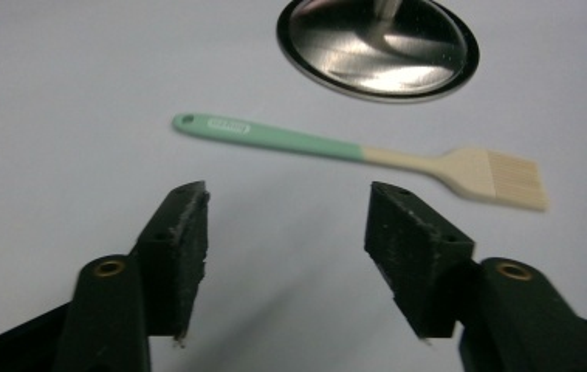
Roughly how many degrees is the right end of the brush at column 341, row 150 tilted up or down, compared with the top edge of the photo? 10° down
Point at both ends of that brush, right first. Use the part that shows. column 553, row 188 and column 172, row 120
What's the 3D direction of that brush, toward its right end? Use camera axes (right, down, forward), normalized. [0.98, 0.19, -0.03]
